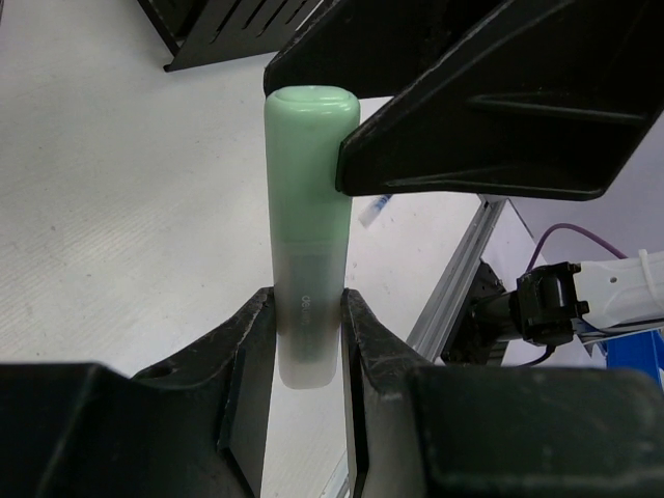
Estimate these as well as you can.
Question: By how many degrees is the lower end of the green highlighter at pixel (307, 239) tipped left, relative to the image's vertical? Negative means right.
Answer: 0

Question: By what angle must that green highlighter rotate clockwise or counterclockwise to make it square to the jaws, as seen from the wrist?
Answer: Turn it 2 degrees counterclockwise.

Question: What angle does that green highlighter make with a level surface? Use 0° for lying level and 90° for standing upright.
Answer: 44 degrees.

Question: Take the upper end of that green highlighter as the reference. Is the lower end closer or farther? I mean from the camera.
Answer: Farther.

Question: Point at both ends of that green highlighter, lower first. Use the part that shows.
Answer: (307, 388) and (307, 86)

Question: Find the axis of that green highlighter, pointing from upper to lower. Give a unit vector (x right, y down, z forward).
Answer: (-0.04, 0.79, 0.61)

